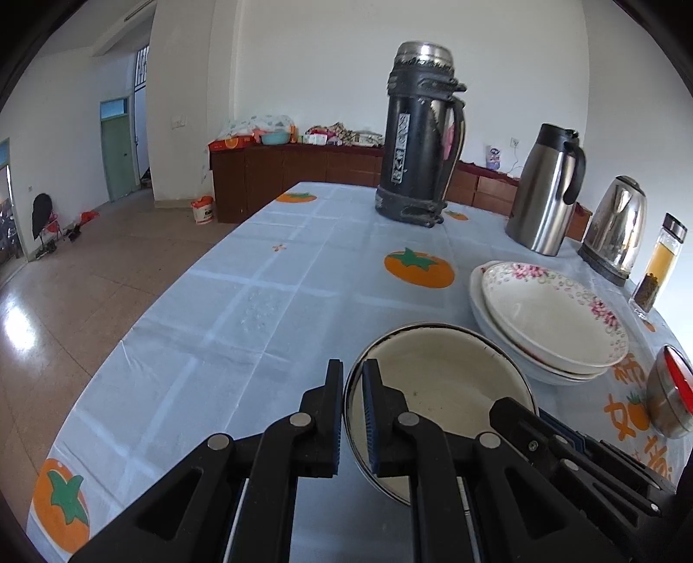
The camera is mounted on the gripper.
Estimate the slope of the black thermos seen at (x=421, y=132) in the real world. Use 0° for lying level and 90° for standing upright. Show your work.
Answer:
Ends: lower (x=410, y=224); upper (x=427, y=42)
Axis, upper to lower (right, down, forward): [-0.03, 0.83, 0.56]
Up: [0.06, -0.82, -0.56]
Result: 88°
